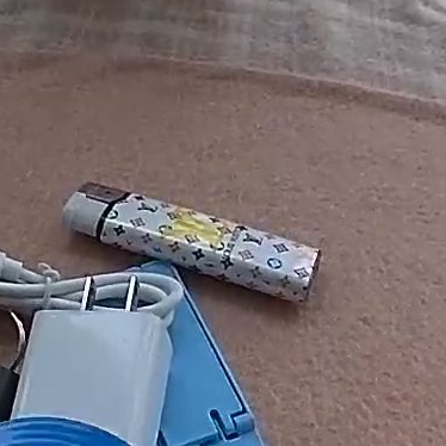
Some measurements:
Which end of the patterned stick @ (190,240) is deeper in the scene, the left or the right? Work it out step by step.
Ends: right (314,281); left (65,202)
Axis, left to right (right, down, forward): [0.94, 0.29, -0.16]
Result: Left
